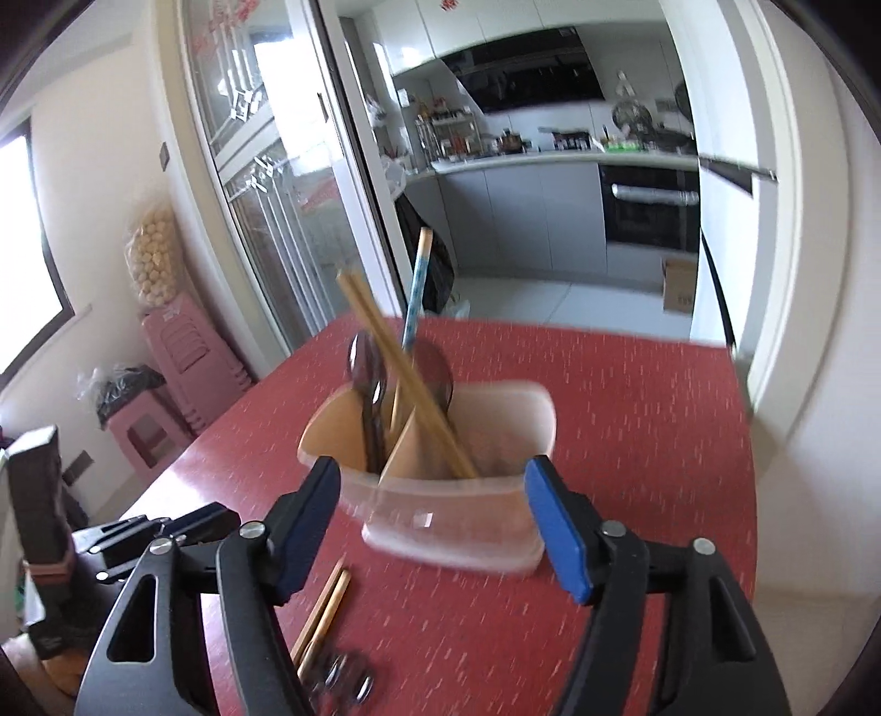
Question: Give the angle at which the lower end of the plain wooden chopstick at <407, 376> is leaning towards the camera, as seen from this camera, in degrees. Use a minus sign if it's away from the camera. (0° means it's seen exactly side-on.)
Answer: 3

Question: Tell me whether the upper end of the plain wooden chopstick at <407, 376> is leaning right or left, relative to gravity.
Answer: Left.

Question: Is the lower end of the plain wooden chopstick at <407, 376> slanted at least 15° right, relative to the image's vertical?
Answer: Yes.

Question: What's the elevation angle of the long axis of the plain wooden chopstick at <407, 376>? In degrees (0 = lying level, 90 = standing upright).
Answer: 52°.

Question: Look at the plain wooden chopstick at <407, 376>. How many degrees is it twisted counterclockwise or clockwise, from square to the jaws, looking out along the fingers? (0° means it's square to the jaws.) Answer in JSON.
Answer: {"direction": "counterclockwise", "degrees": 32}

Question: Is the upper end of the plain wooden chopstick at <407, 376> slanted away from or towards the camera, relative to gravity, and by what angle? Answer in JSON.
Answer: {"direction": "away", "degrees": 36}

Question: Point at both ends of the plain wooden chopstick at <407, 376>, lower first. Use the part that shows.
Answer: <471, 480> and <345, 270>

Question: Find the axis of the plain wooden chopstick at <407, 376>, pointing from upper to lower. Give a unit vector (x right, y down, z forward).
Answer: x=0.52, y=0.85, z=-0.04

